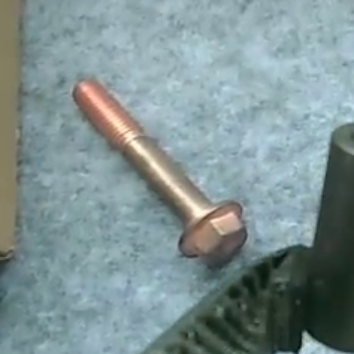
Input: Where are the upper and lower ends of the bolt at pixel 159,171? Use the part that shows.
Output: 80,81 and 233,256
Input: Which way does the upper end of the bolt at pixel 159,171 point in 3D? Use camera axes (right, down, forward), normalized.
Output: (-0.54, -0.64, 0.55)
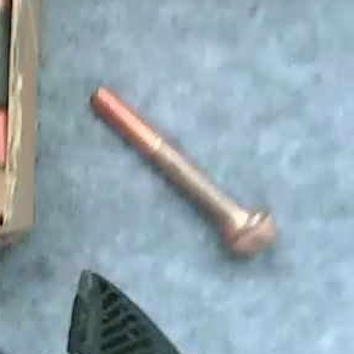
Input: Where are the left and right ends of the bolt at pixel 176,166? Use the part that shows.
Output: 95,92 and 265,248
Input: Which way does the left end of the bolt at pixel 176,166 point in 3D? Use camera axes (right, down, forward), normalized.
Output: (-0.70, -0.70, 0.12)
